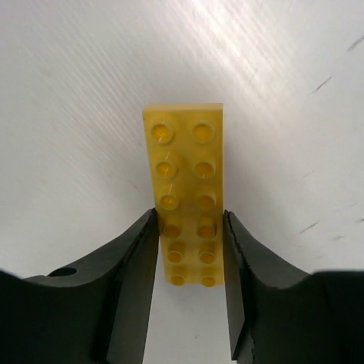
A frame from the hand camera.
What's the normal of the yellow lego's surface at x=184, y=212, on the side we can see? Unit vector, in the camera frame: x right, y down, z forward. [-0.08, 0.47, -0.88]
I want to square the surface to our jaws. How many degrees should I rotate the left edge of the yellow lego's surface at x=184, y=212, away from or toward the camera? Turn it toward the camera by 1 degree.
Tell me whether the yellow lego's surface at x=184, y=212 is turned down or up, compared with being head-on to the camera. Down.
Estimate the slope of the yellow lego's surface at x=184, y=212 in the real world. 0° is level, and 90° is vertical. 11 degrees.
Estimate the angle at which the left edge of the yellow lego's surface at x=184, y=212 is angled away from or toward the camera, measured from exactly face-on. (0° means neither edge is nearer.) Away by 5 degrees.
